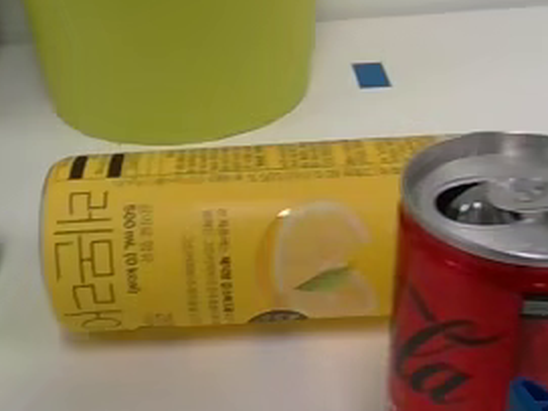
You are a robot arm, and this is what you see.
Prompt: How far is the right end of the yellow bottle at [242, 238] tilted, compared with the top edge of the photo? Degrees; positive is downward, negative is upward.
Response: -5

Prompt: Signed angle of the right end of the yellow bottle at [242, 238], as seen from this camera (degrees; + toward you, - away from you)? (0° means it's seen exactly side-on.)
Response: 0

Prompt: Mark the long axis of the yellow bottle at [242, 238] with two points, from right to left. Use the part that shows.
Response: [444, 220] and [42, 255]

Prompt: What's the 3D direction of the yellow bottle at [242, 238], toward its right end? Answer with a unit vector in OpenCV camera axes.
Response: [0.99, -0.09, 0.05]

